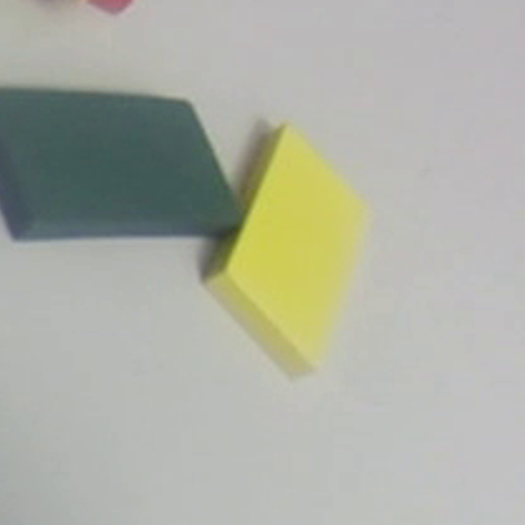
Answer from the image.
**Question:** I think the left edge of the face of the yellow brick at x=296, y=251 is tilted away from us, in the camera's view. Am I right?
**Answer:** no

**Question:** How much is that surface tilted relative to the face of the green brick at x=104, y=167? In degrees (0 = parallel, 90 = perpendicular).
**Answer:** 1 deg

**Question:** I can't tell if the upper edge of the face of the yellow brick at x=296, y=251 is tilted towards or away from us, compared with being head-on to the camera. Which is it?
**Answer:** away

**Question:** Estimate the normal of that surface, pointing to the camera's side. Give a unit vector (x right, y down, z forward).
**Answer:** [0.67, -0.40, -0.63]

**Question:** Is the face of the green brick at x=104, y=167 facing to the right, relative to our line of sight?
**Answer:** yes

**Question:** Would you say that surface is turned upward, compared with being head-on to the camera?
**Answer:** yes

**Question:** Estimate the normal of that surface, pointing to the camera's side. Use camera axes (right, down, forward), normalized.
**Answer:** [0.67, -0.39, -0.63]

